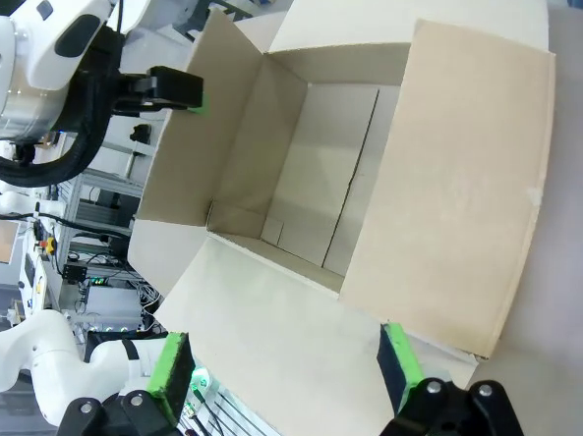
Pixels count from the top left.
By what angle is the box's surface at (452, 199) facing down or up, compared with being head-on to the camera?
up by 9 deg
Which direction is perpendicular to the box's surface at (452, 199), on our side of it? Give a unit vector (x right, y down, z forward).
x=-0.38, y=-0.10, z=-0.92
